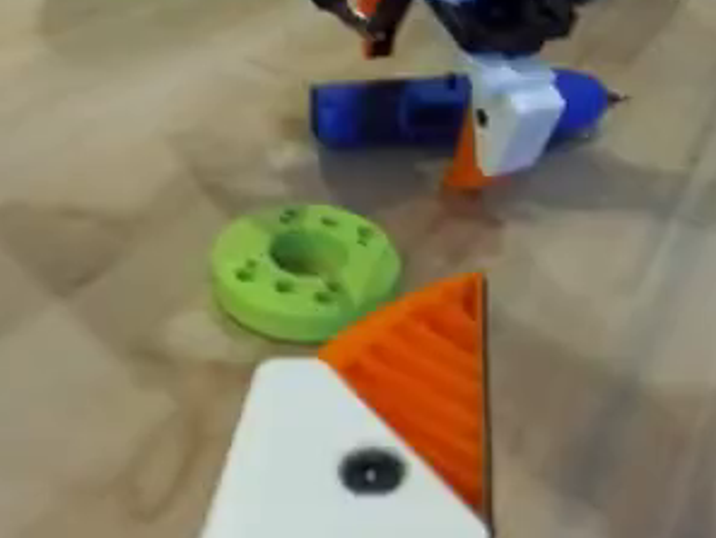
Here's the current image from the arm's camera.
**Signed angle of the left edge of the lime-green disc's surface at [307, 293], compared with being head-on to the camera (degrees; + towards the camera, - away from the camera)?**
3

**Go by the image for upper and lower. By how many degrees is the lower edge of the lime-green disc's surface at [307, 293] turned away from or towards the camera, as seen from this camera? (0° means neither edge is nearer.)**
50° towards the camera

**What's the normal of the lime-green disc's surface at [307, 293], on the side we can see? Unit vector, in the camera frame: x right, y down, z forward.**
(0.07, -0.78, -0.62)

